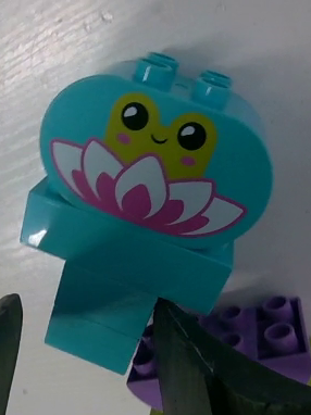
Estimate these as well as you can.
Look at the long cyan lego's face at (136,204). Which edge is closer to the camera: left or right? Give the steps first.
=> Normal (right, down, forward): x=-0.15, y=0.43, z=-0.89
Result: the right edge
